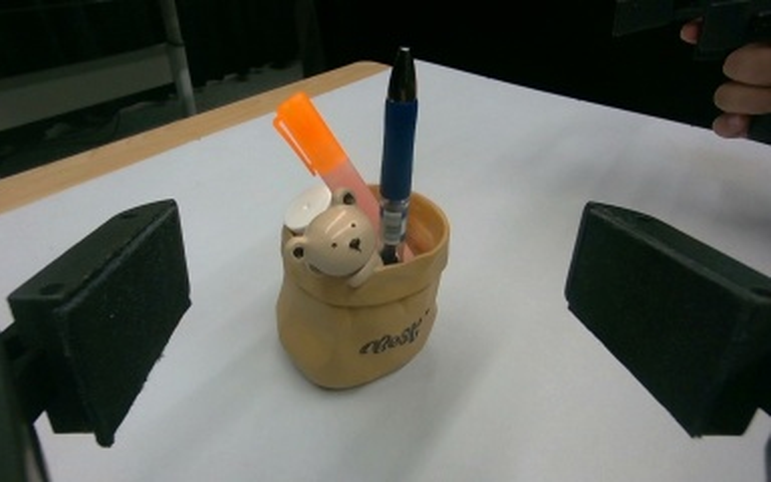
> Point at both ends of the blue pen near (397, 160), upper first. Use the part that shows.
(405, 47) and (390, 264)
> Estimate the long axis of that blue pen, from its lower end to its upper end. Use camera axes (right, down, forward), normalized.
x=0.05, y=-0.80, z=-0.60
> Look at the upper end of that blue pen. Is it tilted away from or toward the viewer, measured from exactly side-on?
toward the viewer
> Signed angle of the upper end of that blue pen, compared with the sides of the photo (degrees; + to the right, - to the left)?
4
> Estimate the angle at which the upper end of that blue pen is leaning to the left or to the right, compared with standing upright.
2° to the left
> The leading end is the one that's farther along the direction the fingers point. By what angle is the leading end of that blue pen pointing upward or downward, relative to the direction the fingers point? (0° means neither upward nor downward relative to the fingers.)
70° downward
